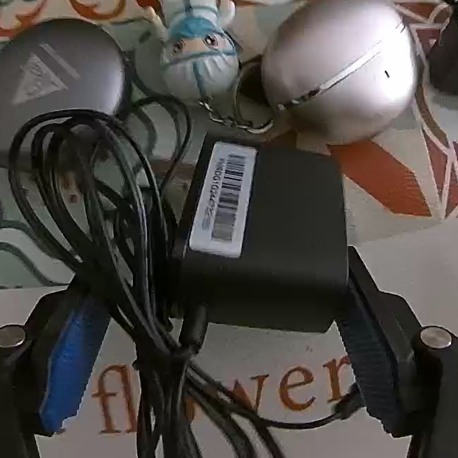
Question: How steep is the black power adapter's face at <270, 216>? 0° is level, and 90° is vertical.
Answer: 29 degrees.

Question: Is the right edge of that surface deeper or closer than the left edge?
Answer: Deeper.

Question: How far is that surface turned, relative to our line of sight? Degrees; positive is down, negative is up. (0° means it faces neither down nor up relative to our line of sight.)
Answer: -37

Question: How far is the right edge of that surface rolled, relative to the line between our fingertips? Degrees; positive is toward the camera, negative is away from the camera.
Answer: -5

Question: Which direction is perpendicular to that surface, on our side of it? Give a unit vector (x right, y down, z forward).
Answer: x=0.12, y=-0.56, z=-0.82

